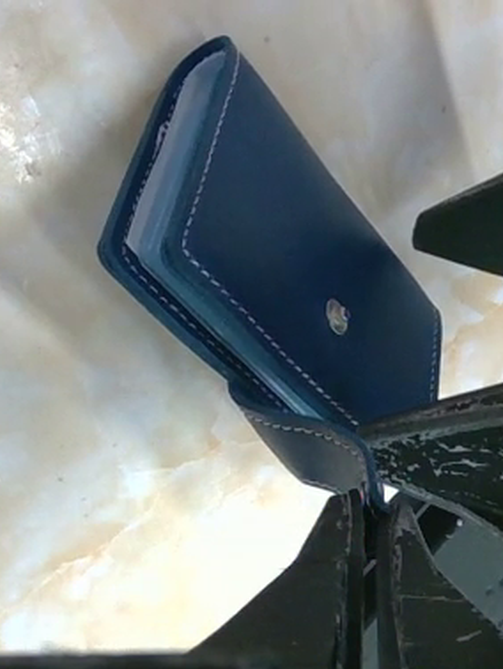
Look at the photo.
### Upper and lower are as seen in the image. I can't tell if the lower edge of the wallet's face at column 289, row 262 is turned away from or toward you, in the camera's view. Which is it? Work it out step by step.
Normal (right, down, forward): [0.76, -0.25, -0.60]
Result: Toward me.

